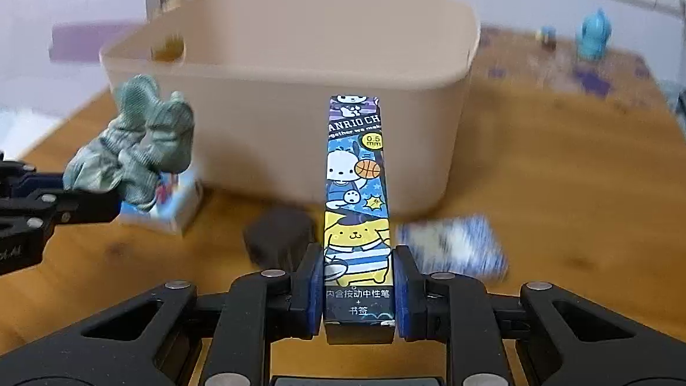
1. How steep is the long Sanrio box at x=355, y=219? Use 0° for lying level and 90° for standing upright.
5 deg.
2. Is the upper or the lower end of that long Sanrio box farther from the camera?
The upper end.
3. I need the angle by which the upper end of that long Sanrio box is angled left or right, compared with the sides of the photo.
Left by 1 deg.
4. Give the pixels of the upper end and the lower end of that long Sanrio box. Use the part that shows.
x=353, y=95 and x=358, y=343
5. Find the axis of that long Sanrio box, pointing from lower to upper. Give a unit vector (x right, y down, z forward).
[0.00, -0.73, 0.68]
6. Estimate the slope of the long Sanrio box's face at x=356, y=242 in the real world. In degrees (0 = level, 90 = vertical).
5 deg.
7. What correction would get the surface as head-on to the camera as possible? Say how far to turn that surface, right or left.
Turn it right by 2 deg.
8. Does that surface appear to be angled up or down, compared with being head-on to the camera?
Up.
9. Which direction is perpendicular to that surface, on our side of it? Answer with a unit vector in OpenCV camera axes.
[-0.04, -0.69, -0.73]
